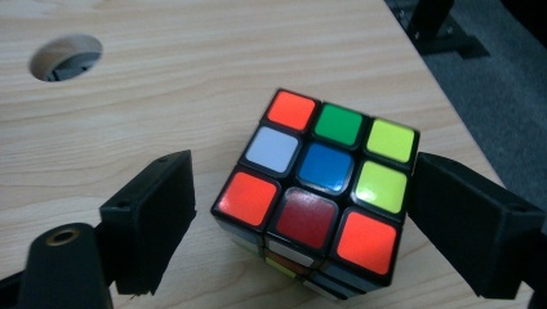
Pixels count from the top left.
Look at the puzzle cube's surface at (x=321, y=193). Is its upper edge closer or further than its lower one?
Further
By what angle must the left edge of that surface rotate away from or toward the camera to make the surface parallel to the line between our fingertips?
Turn it 3 deg toward the camera
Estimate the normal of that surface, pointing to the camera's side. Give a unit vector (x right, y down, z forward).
x=-0.04, y=-0.49, z=-0.87
